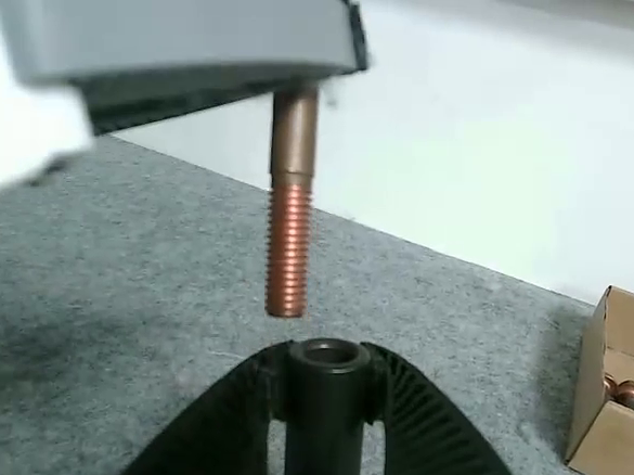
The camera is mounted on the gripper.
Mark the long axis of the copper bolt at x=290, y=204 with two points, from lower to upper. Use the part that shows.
x=283, y=317 and x=297, y=85
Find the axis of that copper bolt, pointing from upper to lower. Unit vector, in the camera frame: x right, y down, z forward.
x=-0.06, y=1.00, z=-0.02
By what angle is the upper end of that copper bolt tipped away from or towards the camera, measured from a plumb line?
29 degrees away.
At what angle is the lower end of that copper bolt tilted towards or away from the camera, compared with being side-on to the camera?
5 degrees towards.
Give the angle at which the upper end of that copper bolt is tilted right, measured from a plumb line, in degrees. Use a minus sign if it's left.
-4
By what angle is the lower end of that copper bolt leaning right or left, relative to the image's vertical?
3 degrees left.
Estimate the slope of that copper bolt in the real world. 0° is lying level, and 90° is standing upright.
61 degrees.
